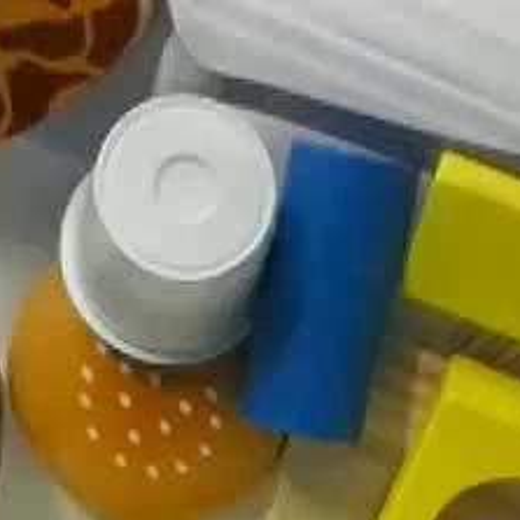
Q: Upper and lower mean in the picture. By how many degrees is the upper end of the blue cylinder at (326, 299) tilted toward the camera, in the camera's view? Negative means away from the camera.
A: 3
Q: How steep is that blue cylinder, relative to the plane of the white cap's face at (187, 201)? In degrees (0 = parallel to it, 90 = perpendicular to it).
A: 20°.
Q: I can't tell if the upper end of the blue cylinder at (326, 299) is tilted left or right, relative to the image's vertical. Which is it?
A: Right.
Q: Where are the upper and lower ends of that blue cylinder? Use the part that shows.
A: (358, 153) and (296, 437)
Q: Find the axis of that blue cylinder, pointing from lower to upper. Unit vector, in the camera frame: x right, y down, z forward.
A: (0.21, -0.98, -0.04)
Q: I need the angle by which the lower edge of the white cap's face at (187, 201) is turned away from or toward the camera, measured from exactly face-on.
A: 19° toward.
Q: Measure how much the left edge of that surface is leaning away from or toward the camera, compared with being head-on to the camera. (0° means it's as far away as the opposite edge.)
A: 5° toward.
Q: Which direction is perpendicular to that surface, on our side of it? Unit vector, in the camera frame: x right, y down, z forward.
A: (0.12, -0.29, -0.95)
